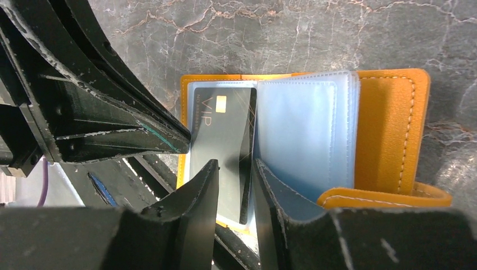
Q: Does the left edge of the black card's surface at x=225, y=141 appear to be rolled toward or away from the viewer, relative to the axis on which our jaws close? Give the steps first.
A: Normal (right, down, forward): [-0.63, 0.01, -0.78]
Line between the fingertips: [1.00, 0.00, 0.00]
Result: away
